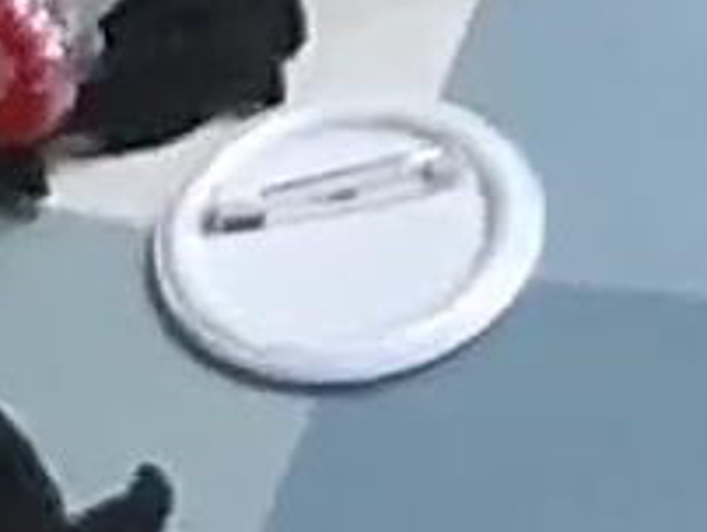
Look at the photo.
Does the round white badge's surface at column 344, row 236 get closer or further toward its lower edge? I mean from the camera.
Closer.
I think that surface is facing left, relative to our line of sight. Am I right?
Yes.
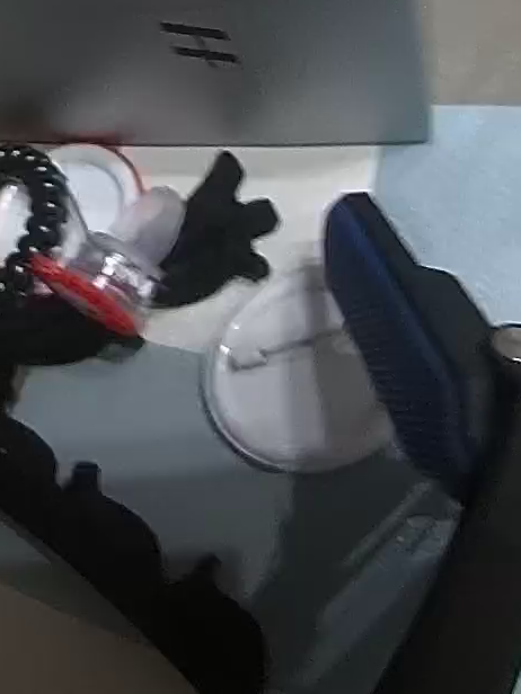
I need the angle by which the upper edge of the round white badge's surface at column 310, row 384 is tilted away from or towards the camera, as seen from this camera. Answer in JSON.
{"direction": "away", "degrees": 10}
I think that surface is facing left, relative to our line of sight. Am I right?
Yes.
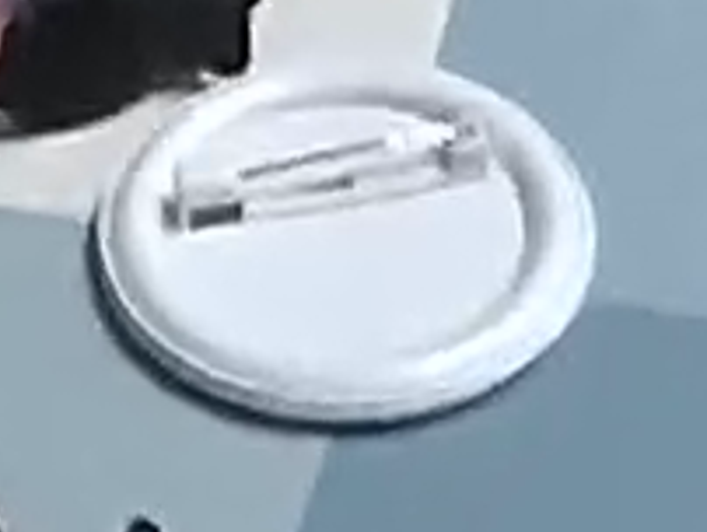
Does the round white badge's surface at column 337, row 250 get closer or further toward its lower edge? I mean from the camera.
Closer.
